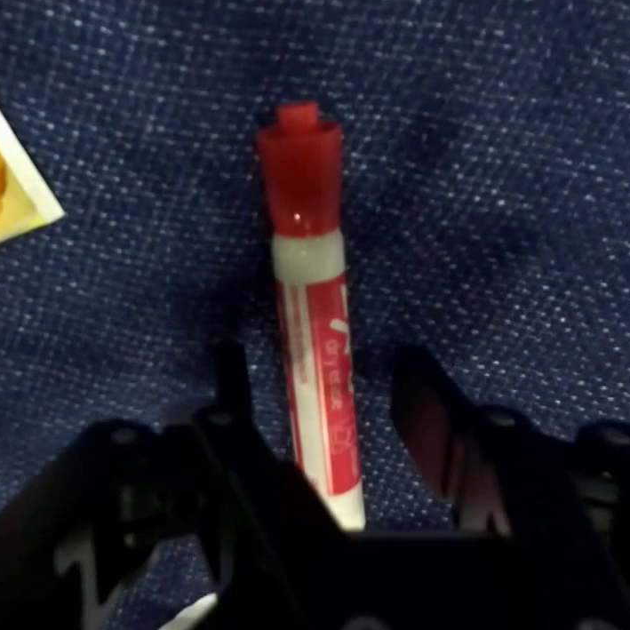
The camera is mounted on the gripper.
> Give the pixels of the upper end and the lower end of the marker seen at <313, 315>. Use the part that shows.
<292, 103> and <335, 531>
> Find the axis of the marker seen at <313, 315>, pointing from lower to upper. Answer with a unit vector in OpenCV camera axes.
[-0.09, -0.92, -0.37]
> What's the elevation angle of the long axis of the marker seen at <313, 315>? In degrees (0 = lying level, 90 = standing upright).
6°
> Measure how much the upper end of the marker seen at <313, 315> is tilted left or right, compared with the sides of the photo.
Left by 6°
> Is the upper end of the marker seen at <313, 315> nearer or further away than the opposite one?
Nearer
